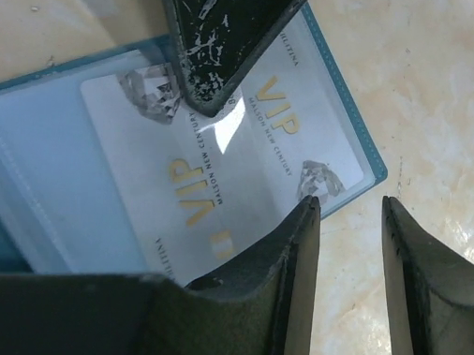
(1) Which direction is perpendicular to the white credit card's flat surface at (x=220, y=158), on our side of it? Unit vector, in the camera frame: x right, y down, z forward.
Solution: (0.33, -0.01, -0.94)
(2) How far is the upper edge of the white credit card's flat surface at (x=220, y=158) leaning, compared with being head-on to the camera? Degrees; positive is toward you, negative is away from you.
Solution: -3
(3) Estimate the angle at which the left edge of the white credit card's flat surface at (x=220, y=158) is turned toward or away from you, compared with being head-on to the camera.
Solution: 17 degrees toward
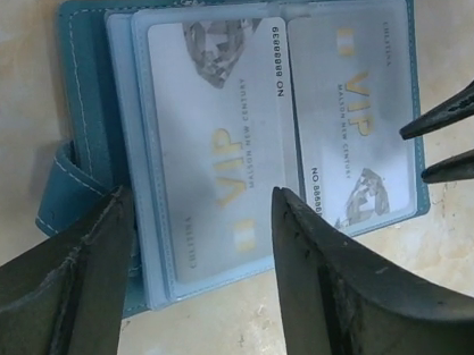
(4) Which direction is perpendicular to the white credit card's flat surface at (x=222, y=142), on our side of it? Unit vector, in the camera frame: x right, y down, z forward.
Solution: (0.57, 0.14, -0.81)
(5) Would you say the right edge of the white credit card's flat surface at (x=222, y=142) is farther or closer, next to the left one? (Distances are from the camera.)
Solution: farther
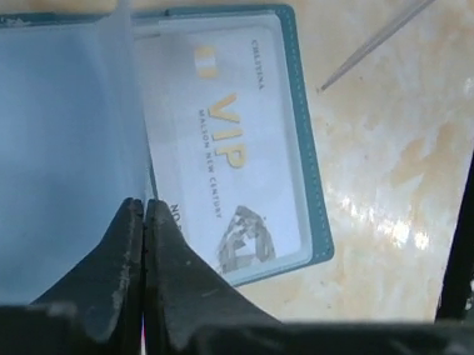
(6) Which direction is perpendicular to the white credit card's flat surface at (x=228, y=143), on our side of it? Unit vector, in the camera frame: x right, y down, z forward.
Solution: (0.52, 0.02, -0.86)
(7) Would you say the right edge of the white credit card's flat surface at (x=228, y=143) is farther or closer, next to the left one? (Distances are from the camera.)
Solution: farther
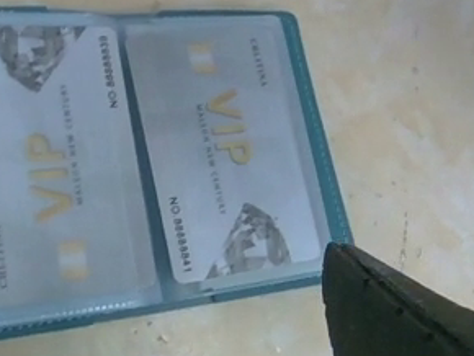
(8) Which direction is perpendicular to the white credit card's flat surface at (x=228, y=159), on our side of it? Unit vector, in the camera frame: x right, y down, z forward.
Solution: (0.43, -0.24, -0.87)
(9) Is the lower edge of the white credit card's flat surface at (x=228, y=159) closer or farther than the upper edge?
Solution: closer
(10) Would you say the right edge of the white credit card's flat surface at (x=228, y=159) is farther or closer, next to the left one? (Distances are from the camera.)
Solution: farther
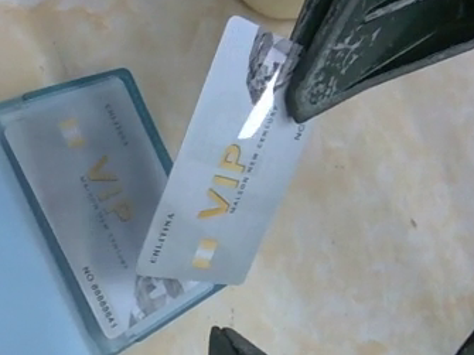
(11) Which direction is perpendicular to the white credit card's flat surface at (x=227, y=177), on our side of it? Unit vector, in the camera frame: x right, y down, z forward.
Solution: (0.59, 0.31, -0.74)
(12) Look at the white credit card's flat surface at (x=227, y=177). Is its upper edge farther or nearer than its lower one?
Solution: nearer
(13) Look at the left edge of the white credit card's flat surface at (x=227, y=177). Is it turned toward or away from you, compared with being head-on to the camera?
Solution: toward
